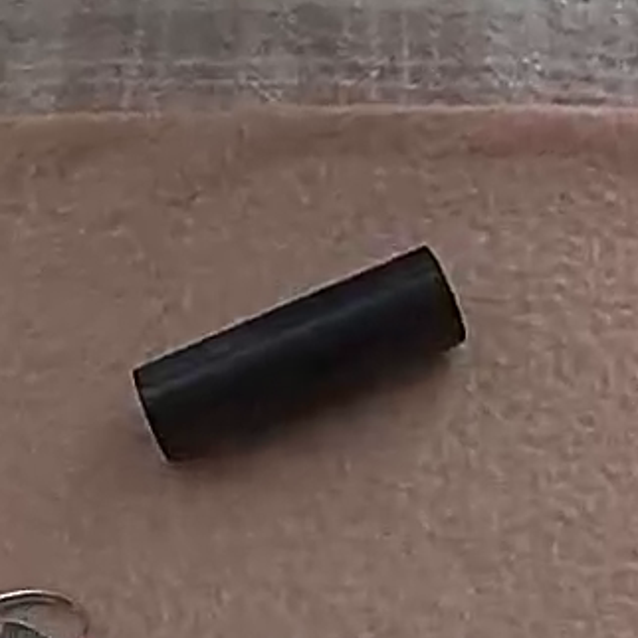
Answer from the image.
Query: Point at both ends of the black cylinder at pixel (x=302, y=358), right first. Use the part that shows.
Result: (x=451, y=288) and (x=151, y=428)
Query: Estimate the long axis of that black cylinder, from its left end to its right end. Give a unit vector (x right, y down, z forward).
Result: (0.91, -0.42, 0.03)
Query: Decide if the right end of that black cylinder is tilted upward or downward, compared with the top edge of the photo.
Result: Up
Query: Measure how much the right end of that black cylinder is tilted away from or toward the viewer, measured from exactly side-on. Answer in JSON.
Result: {"direction": "none", "degrees": 0}
